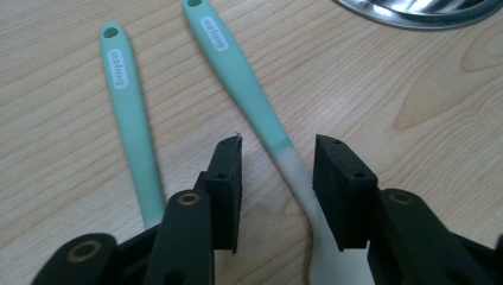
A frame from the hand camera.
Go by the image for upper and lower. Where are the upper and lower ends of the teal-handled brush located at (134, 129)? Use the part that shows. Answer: (109, 23) and (156, 225)
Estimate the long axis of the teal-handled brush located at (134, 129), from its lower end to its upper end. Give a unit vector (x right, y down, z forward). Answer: x=-0.33, y=-0.91, z=0.27
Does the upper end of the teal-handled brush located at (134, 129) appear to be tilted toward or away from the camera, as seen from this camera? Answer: Away.
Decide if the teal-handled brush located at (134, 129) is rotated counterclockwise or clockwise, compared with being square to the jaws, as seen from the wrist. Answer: Counterclockwise.
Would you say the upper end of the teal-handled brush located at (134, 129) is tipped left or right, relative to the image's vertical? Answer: Left.
